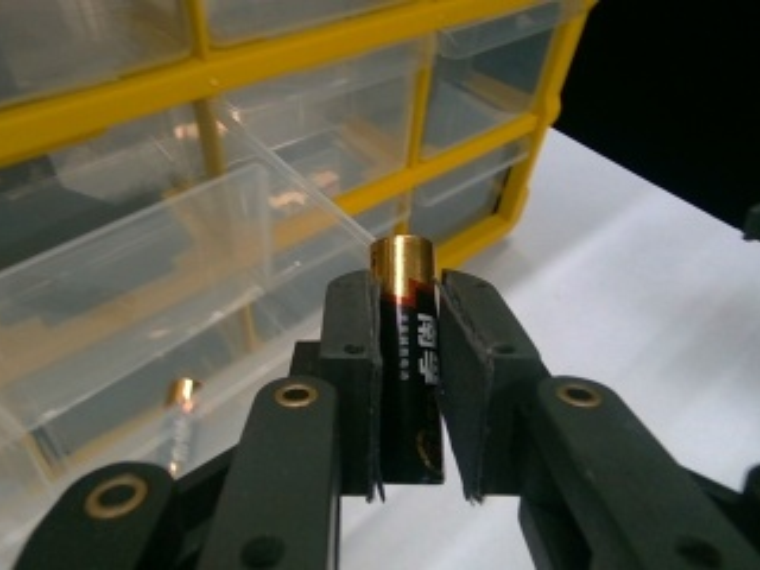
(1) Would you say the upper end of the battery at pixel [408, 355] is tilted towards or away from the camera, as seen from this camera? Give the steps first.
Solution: Ends: upper [404, 235]; lower [412, 483]
Axis, lower to upper (right, down, forward): x=-0.01, y=-0.93, z=0.36
Result: Away from the camera
